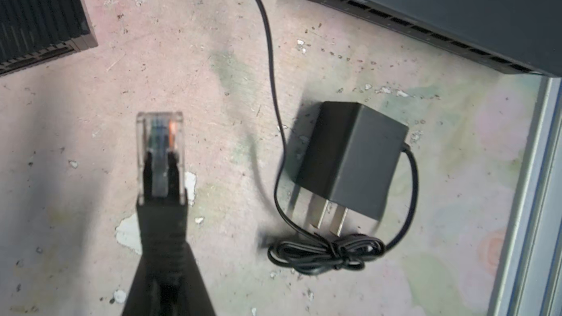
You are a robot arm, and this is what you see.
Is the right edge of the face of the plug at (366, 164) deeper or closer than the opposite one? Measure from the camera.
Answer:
Deeper
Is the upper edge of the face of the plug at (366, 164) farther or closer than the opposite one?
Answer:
Closer
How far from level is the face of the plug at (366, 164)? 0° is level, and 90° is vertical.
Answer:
0 degrees
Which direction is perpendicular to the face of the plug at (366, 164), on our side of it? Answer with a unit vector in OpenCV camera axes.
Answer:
[0.54, 0.20, -0.82]
